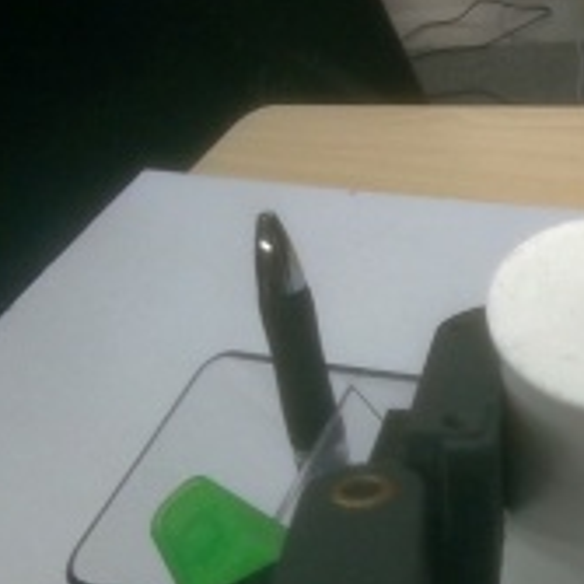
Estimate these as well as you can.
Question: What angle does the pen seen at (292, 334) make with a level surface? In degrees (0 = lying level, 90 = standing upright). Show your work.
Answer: Ends: upper (265, 211); lower (319, 455)
Axis, lower to upper (right, down, forward): x=-0.17, y=-0.87, z=-0.46
Up: x=-0.51, y=-0.65, z=-0.57
Result: 66 degrees

